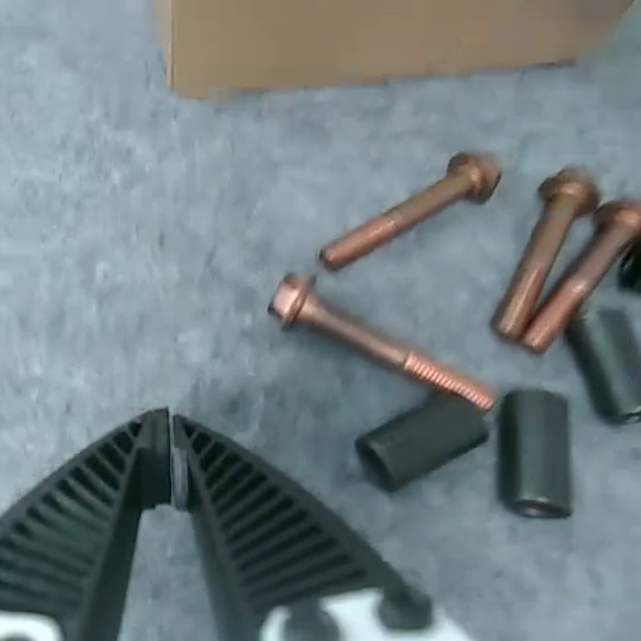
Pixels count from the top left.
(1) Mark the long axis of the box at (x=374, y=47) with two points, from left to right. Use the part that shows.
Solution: (x=159, y=59) and (x=626, y=37)
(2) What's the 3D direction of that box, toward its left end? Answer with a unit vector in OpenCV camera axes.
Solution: (-0.93, 0.12, -0.33)
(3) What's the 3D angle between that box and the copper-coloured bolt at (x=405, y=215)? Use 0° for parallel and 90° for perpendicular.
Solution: 23 degrees
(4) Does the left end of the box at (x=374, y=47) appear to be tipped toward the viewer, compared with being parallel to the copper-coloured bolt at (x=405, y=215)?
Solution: no
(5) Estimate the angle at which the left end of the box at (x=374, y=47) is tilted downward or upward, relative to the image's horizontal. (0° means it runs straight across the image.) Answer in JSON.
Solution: {"direction": "down", "degrees": 3}
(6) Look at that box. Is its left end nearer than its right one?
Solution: yes
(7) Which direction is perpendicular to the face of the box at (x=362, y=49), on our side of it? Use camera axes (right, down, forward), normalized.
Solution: (0.25, 0.89, -0.38)
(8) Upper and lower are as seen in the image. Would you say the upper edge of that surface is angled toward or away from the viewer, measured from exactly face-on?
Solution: toward
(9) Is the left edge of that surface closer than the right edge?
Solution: yes
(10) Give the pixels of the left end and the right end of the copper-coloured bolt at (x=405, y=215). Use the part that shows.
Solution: (x=322, y=262) and (x=497, y=162)
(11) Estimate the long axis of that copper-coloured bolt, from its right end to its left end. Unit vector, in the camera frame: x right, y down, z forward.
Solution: (-0.79, 0.48, -0.38)
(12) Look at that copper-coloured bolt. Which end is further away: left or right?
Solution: right
